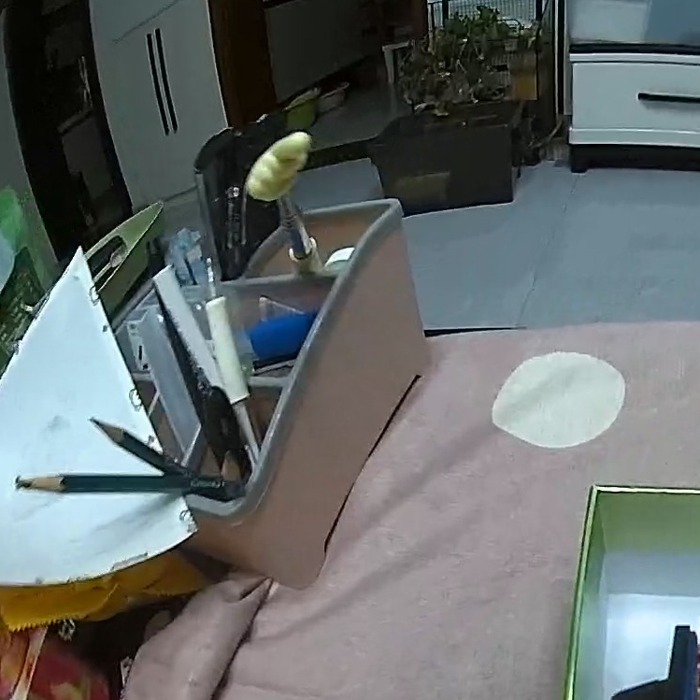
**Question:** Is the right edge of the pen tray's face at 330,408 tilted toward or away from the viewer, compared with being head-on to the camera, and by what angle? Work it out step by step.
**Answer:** Normal (right, down, forward): [0.82, 0.10, -0.57]
Result: Away by 54°.

